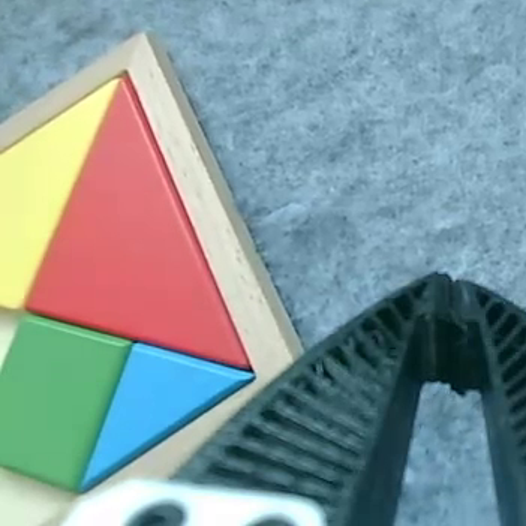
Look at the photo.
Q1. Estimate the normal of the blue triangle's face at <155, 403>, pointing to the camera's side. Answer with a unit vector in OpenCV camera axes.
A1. (-0.50, -0.20, -0.84)

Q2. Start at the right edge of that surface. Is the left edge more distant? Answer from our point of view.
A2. Yes.

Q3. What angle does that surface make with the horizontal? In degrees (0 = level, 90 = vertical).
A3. 2°.

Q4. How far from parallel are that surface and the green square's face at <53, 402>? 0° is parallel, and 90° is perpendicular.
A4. 1°.

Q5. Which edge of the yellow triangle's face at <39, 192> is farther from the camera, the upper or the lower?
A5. The upper edge.

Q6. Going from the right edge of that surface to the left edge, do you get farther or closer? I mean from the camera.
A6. Farther.

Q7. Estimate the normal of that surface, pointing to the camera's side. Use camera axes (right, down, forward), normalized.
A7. (-0.53, -0.23, -0.82)

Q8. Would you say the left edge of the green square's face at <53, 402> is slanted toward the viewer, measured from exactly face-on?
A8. No.

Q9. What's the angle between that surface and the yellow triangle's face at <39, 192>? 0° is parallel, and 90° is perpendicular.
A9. 2°.

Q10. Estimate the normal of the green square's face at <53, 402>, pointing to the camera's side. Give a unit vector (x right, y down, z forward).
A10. (-0.51, -0.21, -0.83)

